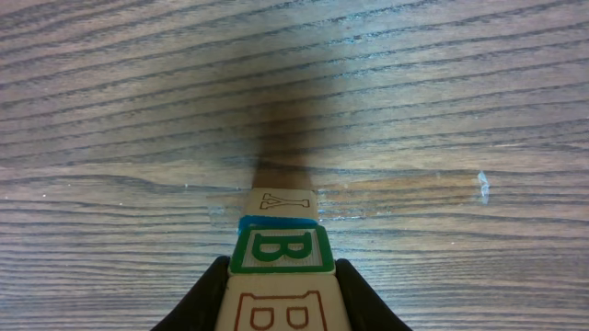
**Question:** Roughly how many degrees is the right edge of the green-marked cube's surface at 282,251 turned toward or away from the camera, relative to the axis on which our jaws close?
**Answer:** 1 deg away.

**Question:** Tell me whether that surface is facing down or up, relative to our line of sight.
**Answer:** Up.

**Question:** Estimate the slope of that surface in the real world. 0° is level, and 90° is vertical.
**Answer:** 84 deg.

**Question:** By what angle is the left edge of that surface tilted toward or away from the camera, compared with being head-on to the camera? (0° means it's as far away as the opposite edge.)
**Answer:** 1 deg toward.

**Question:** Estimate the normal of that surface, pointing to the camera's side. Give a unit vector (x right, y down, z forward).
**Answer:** x=0.03, y=-0.93, z=-0.36

